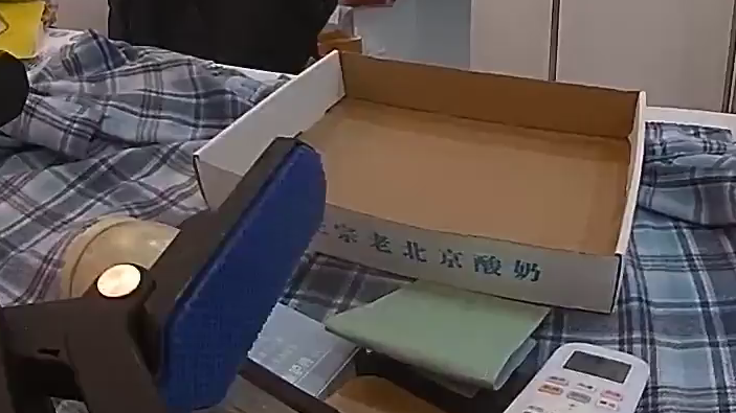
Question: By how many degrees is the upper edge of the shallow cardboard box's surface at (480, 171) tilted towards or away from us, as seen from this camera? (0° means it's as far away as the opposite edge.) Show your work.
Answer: Normal (right, down, forward): (-0.08, -0.81, -0.59)
Result: 57° away

